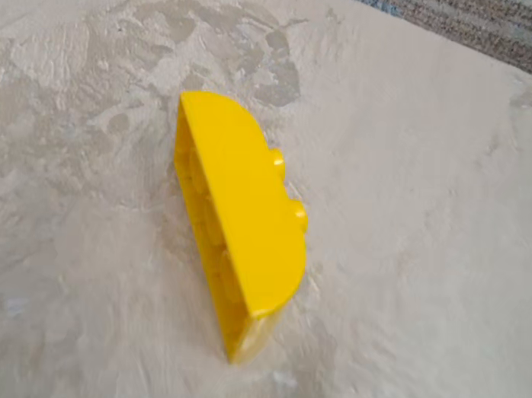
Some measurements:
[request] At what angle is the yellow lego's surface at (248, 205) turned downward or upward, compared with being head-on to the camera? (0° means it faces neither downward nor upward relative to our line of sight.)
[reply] 32° upward
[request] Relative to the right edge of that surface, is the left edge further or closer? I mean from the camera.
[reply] closer
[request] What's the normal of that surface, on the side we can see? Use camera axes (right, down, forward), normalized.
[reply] [0.18, -0.53, -0.83]
